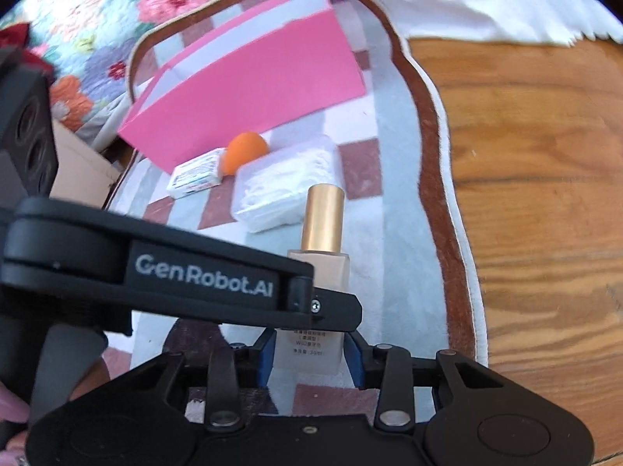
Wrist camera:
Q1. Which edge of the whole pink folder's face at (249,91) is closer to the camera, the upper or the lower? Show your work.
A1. Normal (right, down, forward): x=0.06, y=0.85, z=-0.53
Result: The upper edge

